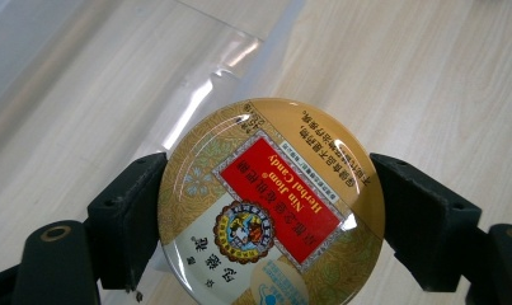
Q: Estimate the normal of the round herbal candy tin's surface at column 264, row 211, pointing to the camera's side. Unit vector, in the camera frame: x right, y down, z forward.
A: (0.06, -0.14, -0.99)
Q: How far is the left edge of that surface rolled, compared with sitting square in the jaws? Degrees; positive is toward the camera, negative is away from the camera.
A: 1
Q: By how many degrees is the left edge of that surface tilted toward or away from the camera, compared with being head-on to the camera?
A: toward the camera by 5 degrees
